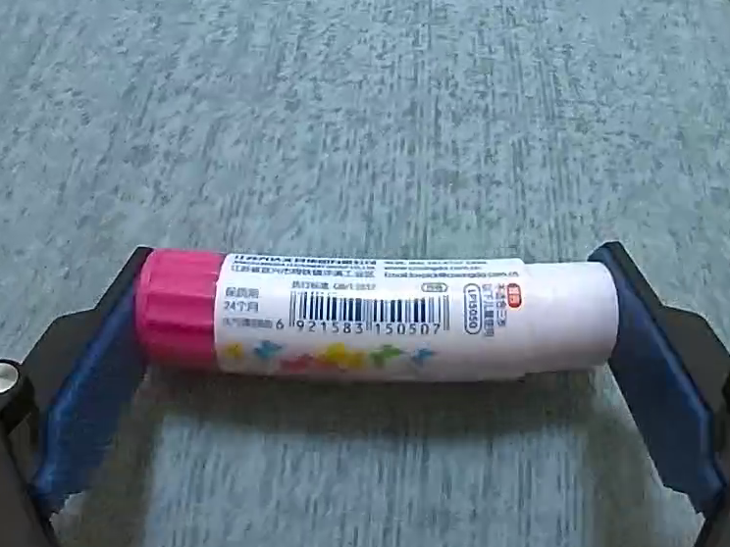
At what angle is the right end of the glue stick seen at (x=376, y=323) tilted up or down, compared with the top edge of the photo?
3° down
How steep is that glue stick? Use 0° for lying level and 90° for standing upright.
1°
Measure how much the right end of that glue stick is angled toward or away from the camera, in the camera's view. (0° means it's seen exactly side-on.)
4° away
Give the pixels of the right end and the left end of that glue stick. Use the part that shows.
(x=618, y=321) and (x=135, y=300)
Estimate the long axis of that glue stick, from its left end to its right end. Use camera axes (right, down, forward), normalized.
(1.00, 0.05, 0.04)
